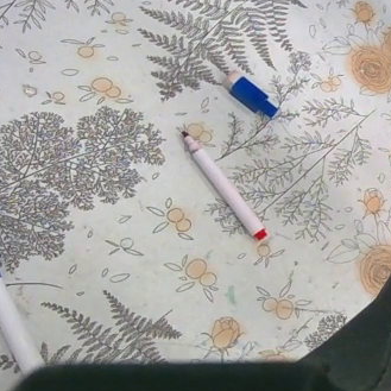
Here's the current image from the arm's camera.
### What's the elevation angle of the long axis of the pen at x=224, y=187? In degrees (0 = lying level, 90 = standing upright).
1°.

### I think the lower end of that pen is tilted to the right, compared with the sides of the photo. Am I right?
Yes.

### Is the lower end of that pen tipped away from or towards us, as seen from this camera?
Towards.

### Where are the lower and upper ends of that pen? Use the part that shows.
x=264, y=238 and x=182, y=132

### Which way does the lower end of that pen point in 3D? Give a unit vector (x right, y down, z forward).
(0.56, 0.80, -0.22)

